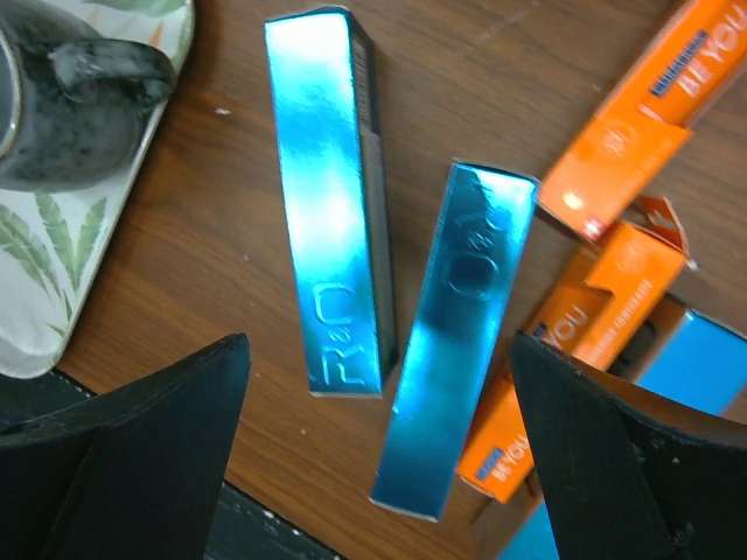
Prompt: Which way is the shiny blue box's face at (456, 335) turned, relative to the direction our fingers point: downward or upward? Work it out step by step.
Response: Normal (right, down, forward): x=-0.20, y=0.20, z=-0.96
Fingers: x=0.01, y=-0.76, z=0.65
Result: upward

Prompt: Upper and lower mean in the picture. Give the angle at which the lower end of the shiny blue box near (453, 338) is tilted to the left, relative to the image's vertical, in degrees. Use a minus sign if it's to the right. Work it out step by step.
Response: Ends: lower (402, 513); upper (500, 170)
Result: 16

